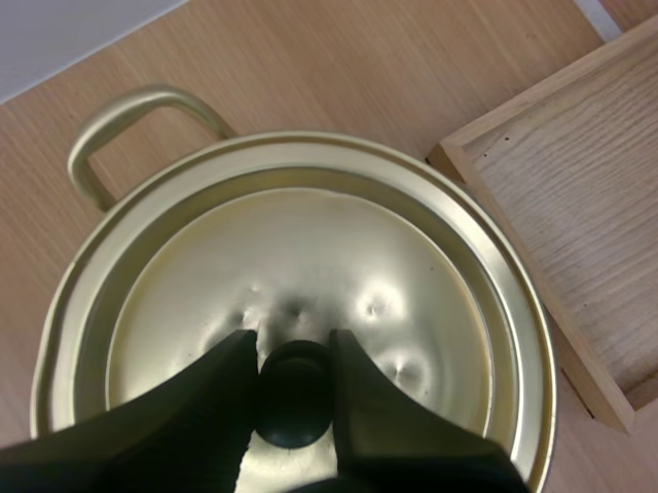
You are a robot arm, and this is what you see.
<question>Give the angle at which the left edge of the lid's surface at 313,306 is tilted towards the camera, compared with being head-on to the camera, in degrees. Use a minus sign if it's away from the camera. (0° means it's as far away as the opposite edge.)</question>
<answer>-3</answer>
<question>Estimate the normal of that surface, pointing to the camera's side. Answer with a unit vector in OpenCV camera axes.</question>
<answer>x=-0.01, y=-0.09, z=-1.00</answer>
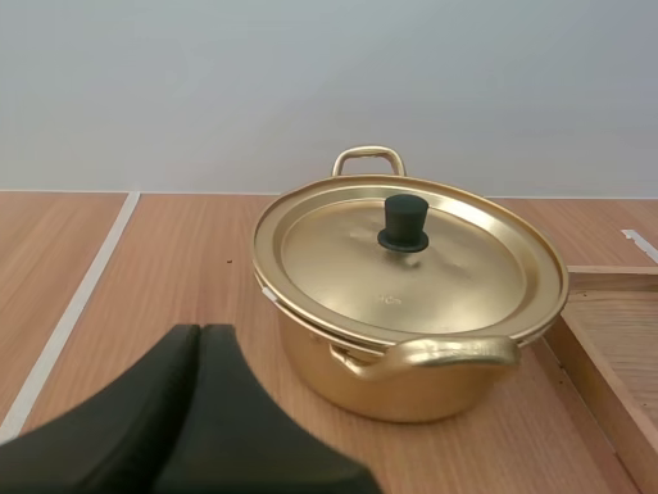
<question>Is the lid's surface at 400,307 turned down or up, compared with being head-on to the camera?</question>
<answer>up</answer>
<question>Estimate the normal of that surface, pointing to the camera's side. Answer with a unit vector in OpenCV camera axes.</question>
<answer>x=0.05, y=-0.84, z=-0.55</answer>
